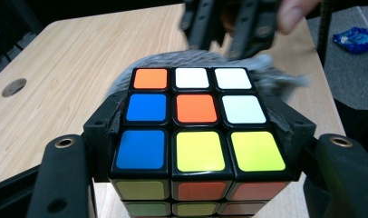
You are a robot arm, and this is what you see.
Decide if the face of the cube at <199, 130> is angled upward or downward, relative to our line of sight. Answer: upward
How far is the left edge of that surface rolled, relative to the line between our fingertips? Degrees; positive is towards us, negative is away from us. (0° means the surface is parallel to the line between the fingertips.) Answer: 0
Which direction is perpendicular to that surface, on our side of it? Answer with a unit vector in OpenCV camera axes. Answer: (0.04, -0.60, -0.80)
